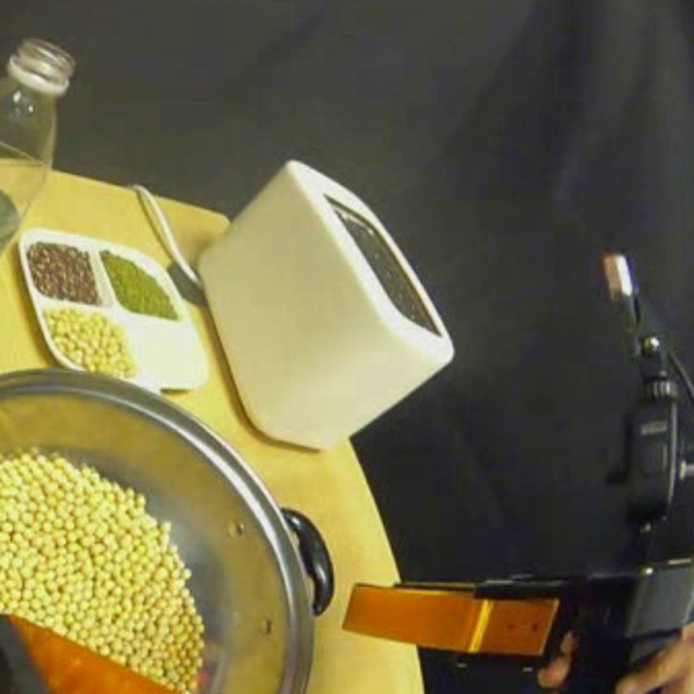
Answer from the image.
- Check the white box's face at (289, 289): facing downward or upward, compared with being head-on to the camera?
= Up.
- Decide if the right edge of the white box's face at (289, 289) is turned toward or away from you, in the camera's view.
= Toward.
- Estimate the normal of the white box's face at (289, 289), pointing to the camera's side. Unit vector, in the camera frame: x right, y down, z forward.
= (-0.59, -0.12, -0.80)
